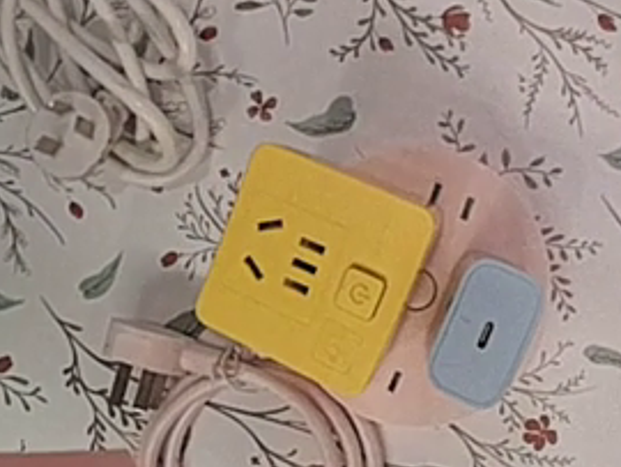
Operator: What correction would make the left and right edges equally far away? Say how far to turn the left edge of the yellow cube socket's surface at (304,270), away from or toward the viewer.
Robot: Turn it toward the viewer by 12 degrees
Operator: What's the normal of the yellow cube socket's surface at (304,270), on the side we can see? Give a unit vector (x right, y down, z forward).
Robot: [-0.21, 0.03, -0.98]
